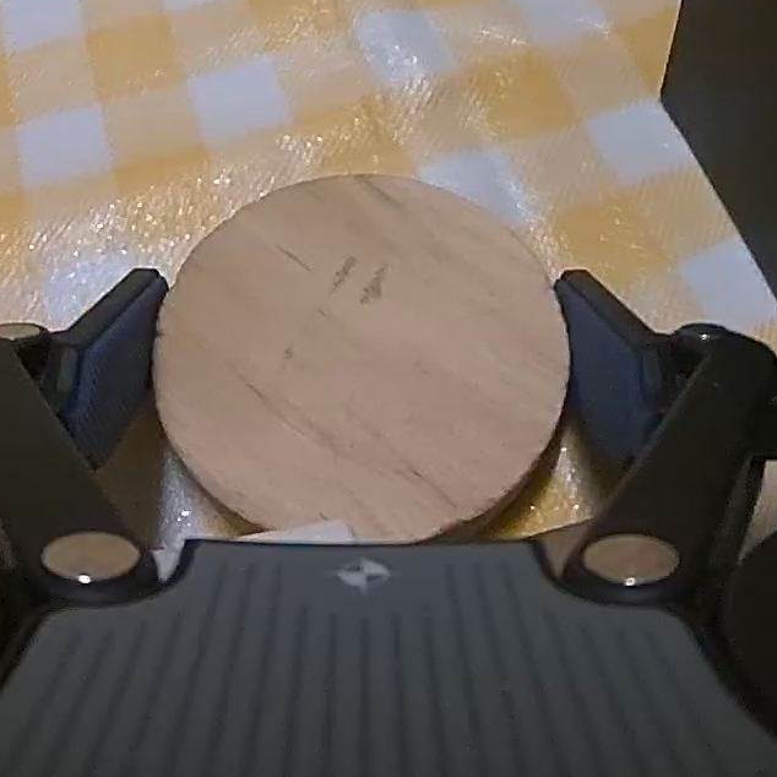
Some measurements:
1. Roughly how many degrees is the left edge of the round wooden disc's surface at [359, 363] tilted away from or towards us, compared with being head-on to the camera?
1 deg away
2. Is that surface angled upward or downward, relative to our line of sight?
up
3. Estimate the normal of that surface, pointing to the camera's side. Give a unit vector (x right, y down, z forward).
x=0.00, y=-0.38, z=-0.93
